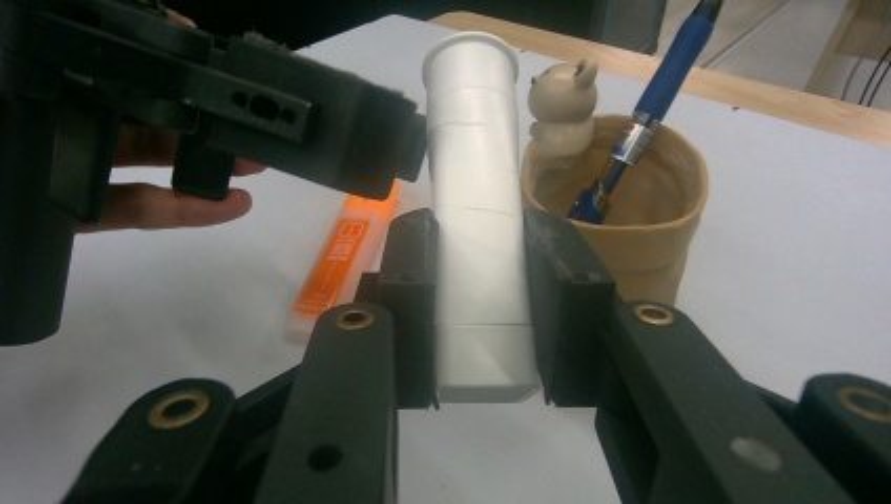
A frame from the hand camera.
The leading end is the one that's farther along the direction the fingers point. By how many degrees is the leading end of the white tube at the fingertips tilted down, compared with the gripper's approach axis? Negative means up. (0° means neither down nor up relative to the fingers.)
-47
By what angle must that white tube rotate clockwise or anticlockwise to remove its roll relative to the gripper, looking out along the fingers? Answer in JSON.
{"turn": "clockwise", "degrees": 1}
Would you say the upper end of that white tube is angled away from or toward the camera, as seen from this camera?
Away.
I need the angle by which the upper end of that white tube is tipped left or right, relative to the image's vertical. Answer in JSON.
{"direction": "left", "degrees": 3}
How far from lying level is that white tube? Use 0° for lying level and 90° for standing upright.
20°.
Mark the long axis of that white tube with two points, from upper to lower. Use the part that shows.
(469, 32) and (489, 400)
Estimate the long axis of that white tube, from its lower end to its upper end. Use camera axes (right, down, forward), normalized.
[-0.01, -0.90, 0.43]
